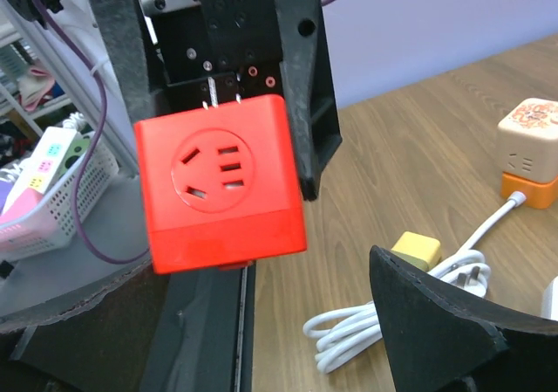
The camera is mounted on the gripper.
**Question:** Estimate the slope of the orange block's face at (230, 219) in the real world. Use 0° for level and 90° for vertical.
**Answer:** 46°.

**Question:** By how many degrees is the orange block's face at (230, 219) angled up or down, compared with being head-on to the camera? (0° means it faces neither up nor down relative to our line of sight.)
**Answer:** Up by 2°.

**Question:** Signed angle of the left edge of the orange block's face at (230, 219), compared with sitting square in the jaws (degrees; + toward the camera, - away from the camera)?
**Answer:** -7

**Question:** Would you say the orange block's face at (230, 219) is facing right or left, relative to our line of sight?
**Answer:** Left.

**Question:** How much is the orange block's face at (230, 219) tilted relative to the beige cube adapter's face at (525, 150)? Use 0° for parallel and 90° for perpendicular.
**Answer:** 69°.

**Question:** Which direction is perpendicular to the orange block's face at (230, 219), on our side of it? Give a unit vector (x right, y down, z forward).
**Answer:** [-0.13, -0.10, -0.99]

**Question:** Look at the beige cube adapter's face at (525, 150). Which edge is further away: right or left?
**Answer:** Left.

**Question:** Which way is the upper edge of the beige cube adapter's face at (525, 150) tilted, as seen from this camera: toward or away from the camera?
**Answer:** Toward.

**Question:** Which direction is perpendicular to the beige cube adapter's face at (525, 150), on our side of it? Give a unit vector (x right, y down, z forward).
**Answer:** [-0.76, 0.57, -0.32]

